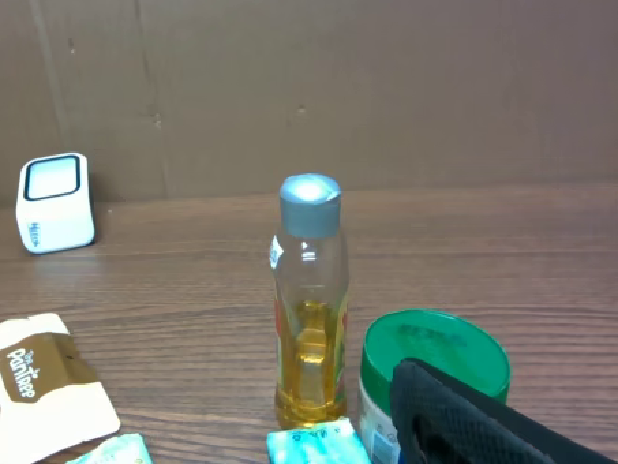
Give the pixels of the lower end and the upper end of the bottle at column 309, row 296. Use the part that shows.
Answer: column 310, row 431 and column 306, row 174
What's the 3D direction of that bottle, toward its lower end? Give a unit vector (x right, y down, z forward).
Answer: x=0.01, y=0.92, z=0.40
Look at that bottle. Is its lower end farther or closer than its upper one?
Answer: farther
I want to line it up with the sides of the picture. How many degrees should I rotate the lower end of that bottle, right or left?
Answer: turn it left by 1 degree
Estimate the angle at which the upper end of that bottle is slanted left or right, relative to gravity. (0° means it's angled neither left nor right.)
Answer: 0 degrees
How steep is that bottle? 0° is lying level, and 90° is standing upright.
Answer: 85 degrees
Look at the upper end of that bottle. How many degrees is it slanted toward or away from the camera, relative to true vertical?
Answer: away from the camera by 5 degrees
